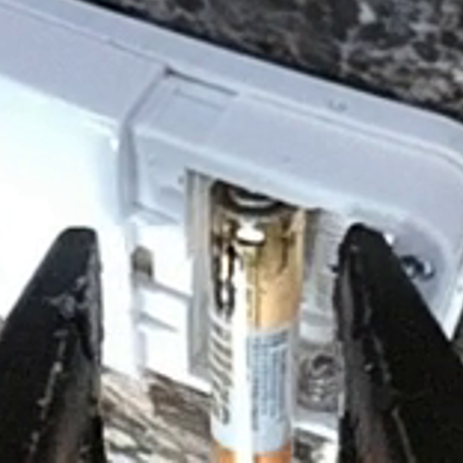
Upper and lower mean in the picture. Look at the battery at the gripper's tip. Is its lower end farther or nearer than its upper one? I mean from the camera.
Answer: farther
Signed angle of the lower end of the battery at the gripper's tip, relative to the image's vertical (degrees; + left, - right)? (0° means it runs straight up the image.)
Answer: 1
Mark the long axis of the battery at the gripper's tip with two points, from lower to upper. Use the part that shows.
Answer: (252, 462) and (258, 185)
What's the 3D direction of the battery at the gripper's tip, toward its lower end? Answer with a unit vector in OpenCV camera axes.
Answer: (0.00, 0.80, 0.60)
